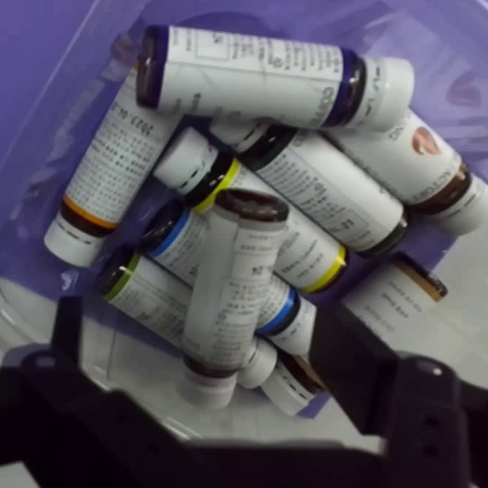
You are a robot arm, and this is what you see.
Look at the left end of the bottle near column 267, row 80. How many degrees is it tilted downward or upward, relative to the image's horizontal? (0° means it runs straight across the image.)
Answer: up by 6 degrees
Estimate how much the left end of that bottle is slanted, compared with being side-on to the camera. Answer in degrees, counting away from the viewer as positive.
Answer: -17
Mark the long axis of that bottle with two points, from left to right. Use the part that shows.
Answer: column 138, row 66 and column 411, row 96
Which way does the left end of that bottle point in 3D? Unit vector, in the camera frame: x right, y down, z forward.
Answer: (-0.96, -0.10, -0.28)
